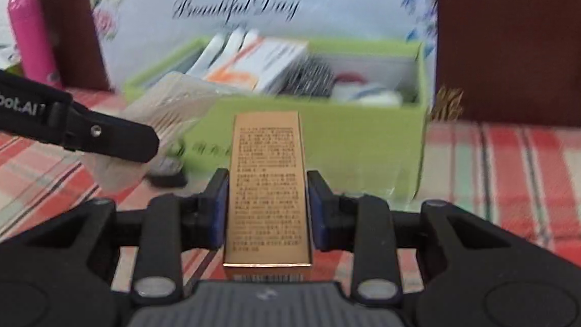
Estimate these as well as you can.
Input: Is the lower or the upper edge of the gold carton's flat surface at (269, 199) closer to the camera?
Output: the lower edge
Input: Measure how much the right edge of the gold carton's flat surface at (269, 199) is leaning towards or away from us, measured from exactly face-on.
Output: towards us by 2°
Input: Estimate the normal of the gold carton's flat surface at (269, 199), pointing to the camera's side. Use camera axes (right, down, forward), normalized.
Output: [0.00, -0.64, -0.77]
